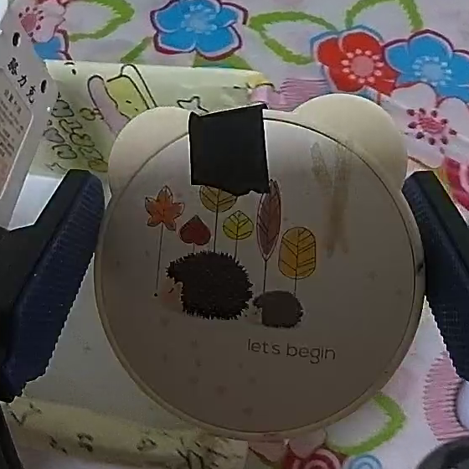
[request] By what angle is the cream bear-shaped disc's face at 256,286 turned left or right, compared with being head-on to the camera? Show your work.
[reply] Normal (right, down, forward): x=-0.28, y=-0.01, z=-0.96
Result: left by 14°
